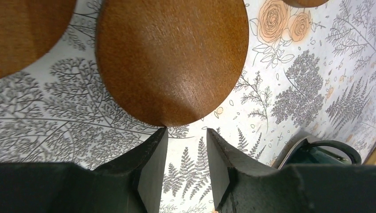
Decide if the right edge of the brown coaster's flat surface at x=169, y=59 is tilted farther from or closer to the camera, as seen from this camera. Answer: farther
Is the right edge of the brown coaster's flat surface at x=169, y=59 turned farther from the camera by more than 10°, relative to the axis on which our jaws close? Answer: yes
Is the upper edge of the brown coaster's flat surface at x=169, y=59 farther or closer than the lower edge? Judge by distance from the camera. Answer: closer
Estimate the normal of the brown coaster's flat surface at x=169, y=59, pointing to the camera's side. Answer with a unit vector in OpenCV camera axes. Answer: (0.46, 0.41, -0.79)
